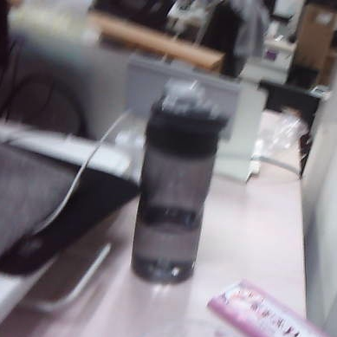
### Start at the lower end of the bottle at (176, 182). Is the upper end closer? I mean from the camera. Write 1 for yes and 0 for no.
1

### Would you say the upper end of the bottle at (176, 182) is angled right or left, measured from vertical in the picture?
Right

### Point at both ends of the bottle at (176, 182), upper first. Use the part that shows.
(193, 81) and (159, 282)

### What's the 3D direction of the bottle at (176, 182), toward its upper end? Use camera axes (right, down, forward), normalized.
(0.15, -0.90, -0.41)

